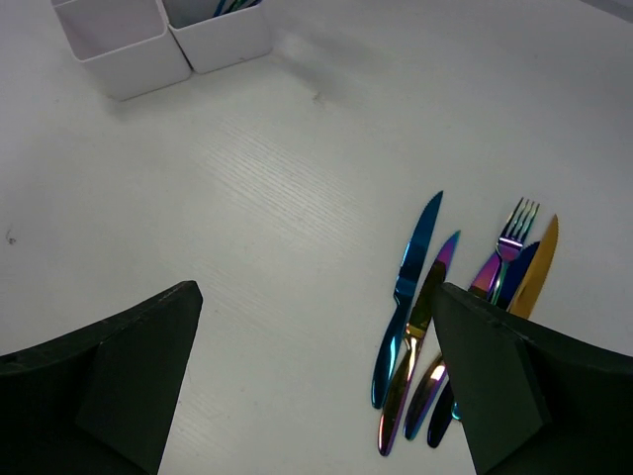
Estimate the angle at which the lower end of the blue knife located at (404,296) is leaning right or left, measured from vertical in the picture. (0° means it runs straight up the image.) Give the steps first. Ends: lower (372,406); upper (434,189)
Result: left by 16°
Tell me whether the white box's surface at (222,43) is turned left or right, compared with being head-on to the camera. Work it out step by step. Normal (right, down, forward): x=0.32, y=0.93, z=-0.20
Result: right
